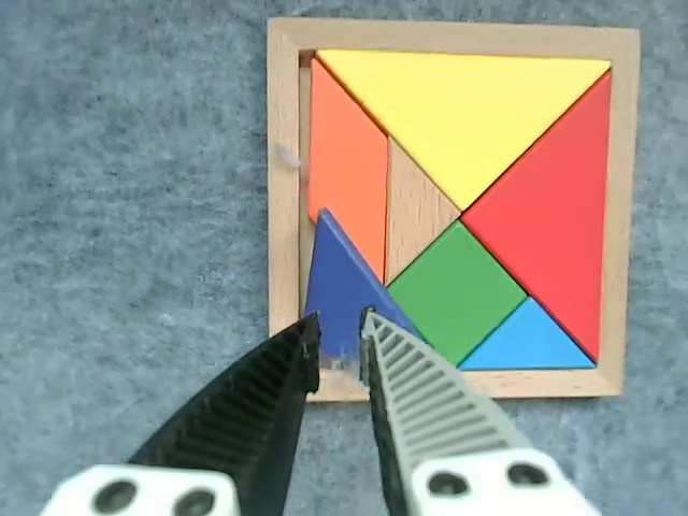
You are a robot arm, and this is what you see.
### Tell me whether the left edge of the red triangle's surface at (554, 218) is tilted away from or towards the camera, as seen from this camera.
towards

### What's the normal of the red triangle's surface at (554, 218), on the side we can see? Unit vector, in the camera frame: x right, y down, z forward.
x=0.07, y=0.06, z=-1.00

